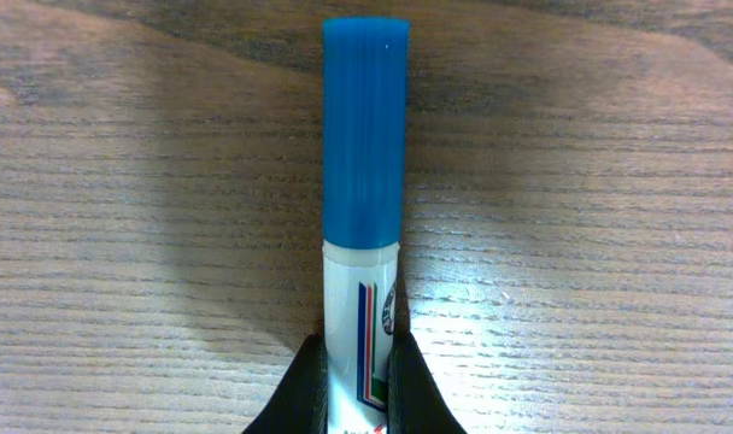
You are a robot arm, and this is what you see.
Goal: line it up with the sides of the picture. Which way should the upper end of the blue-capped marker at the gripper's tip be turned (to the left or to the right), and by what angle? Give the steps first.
Ends: upper (x=363, y=18); lower (x=360, y=433)
Result: 0 degrees.
